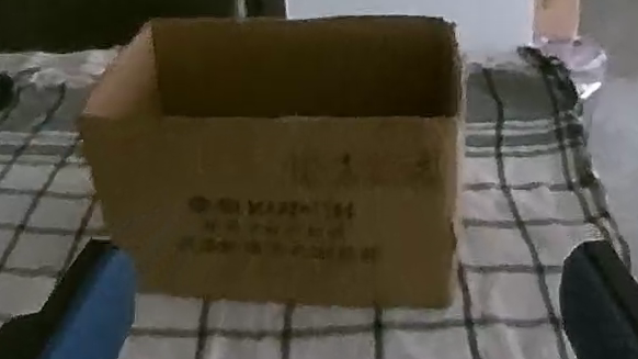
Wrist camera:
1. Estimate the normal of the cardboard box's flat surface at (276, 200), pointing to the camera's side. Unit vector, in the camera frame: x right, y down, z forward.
x=-0.14, y=0.60, z=-0.79
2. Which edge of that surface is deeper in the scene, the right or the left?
left
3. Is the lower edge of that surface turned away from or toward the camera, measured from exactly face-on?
away
